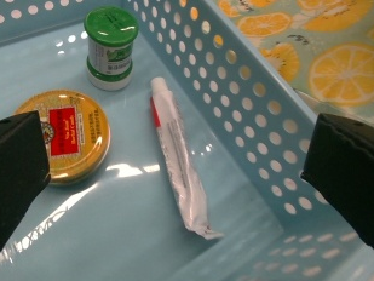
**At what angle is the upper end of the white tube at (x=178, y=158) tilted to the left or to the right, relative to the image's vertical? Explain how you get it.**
Ends: upper (x=154, y=77); lower (x=203, y=242)
Result: 17° to the left.

